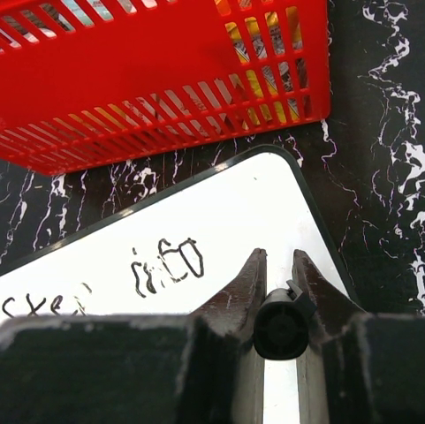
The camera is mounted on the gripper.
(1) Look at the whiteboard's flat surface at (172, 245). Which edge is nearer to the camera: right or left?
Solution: right
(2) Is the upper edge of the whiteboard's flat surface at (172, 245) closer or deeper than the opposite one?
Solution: closer
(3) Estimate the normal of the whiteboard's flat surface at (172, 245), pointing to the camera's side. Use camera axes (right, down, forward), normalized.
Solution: (-0.21, 0.19, -0.96)
